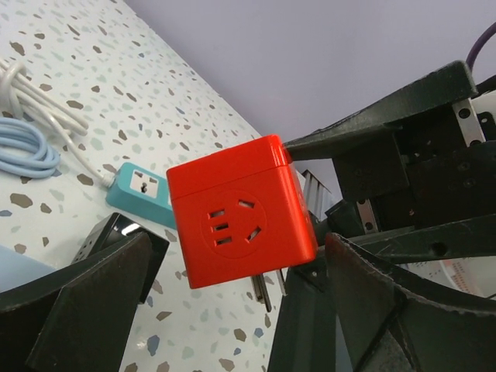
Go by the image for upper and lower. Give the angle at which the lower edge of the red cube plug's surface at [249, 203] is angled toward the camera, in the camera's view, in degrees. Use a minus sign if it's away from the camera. 4
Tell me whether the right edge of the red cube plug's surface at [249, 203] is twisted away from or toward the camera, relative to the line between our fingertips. toward
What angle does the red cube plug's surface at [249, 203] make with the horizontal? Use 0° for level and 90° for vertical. 66 deg
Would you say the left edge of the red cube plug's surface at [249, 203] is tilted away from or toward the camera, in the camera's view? away
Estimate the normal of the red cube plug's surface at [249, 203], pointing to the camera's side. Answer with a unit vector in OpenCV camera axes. x=-0.22, y=-0.13, z=-0.97
